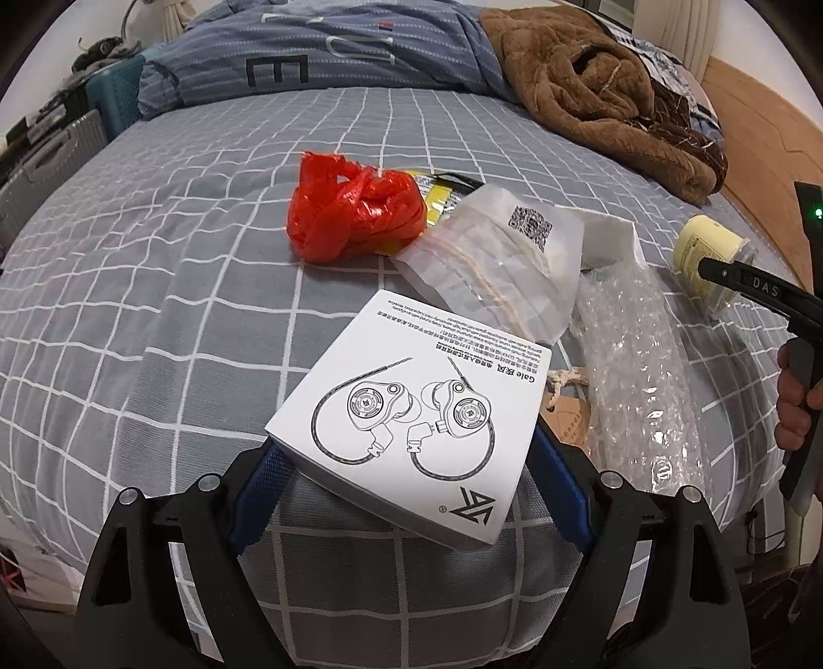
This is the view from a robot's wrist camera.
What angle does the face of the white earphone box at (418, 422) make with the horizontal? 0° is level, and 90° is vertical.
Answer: 5 degrees.
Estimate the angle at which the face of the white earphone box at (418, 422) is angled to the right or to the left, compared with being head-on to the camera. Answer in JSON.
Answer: {"direction": "right", "degrees": 4}
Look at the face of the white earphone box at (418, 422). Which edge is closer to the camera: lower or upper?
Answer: Lower.
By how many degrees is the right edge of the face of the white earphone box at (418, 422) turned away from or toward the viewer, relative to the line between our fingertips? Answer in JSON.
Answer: {"direction": "away", "degrees": 1}
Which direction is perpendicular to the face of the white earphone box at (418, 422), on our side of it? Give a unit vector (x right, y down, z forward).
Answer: (0.04, -0.64, -0.77)
